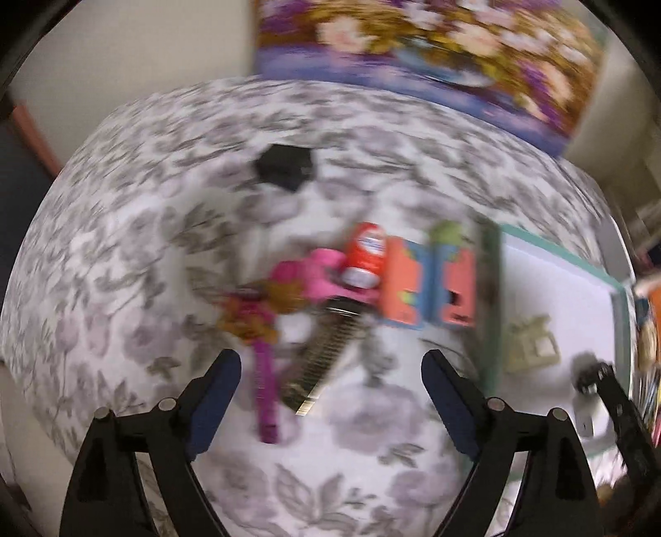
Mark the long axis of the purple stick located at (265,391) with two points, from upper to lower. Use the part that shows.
(263,339) and (270,443)
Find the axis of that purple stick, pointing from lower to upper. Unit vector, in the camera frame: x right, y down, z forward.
x=-0.06, y=-0.94, z=0.34
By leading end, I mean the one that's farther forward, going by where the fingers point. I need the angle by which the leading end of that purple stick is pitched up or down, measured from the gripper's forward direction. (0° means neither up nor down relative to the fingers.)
58° up.
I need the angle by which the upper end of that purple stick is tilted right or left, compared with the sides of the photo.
4° left.
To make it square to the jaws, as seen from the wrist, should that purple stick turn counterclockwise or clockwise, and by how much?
Turn it 4° clockwise.
